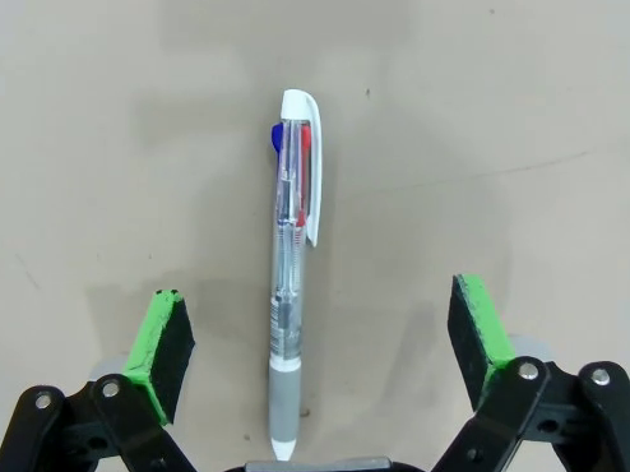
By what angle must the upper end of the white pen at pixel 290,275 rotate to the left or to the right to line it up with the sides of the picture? turn it to the left by 3°
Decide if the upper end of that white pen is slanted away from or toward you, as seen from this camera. toward me
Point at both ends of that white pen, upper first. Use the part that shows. 302,90 and 280,459
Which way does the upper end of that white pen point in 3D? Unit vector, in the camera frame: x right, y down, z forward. [0.07, -0.95, -0.32]
